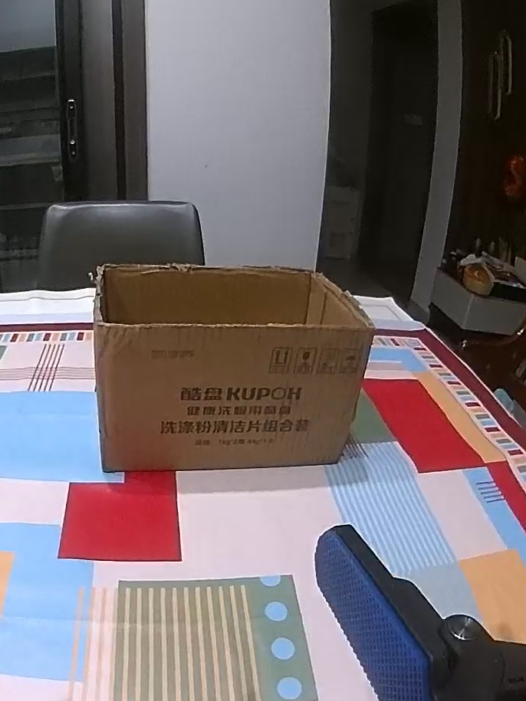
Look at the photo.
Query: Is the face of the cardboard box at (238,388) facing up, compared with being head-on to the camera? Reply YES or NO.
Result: NO
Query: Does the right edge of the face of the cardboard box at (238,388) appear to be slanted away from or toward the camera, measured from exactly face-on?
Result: away
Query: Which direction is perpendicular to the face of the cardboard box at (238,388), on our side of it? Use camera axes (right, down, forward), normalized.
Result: (0.24, 0.49, -0.84)
